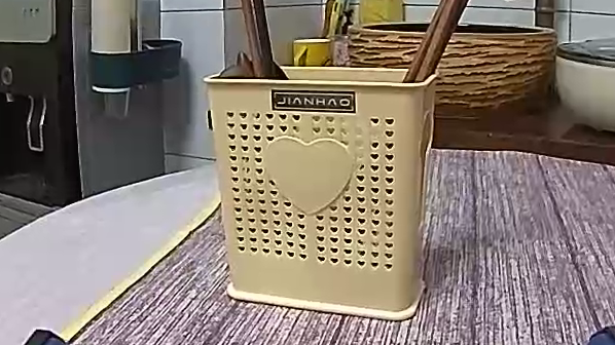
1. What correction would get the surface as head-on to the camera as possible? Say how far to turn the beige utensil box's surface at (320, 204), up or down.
turn it up by 22°
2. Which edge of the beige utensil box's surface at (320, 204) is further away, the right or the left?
left
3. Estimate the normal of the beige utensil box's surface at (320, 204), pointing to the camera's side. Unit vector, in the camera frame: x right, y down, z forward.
x=-0.32, y=0.32, z=-0.89
